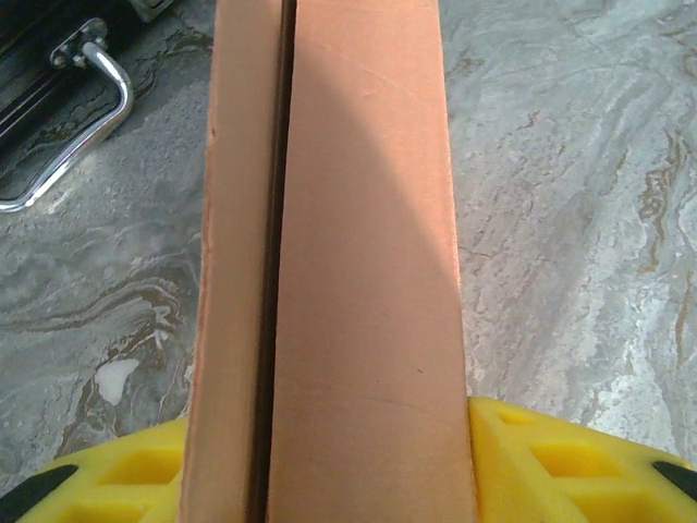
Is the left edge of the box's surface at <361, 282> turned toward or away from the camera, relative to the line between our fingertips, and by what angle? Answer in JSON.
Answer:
{"direction": "toward", "degrees": 7}
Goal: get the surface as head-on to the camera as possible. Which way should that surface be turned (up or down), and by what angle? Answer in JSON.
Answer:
{"turn": "down", "degrees": 17}
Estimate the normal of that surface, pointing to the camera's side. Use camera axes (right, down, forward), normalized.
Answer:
x=0.09, y=-0.34, z=-0.93
